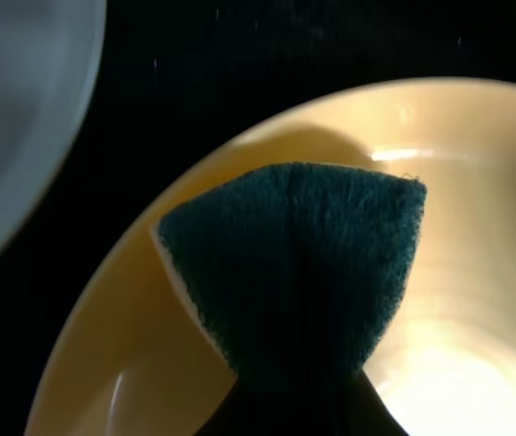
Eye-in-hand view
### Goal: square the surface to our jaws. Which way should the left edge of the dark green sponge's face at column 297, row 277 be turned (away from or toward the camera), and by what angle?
Turn it 1 deg away from the camera

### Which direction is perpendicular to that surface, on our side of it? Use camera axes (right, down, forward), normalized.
[-0.09, -0.24, -0.97]

